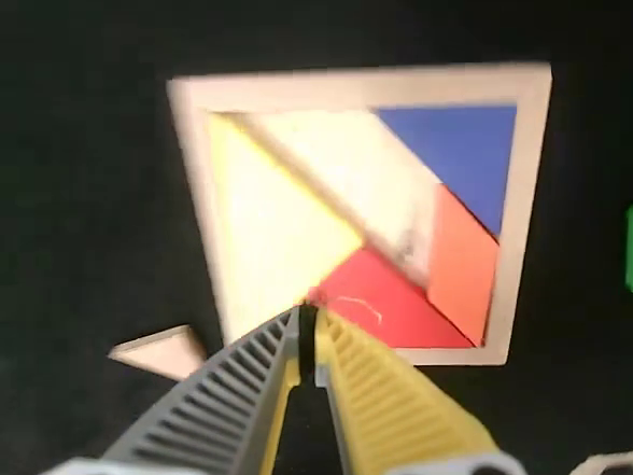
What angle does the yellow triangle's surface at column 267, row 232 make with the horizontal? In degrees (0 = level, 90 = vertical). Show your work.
Normal (right, down, forward): [-0.07, 0.43, -0.90]
Up: [-0.07, 0.43, -0.90]
Result: 0 degrees

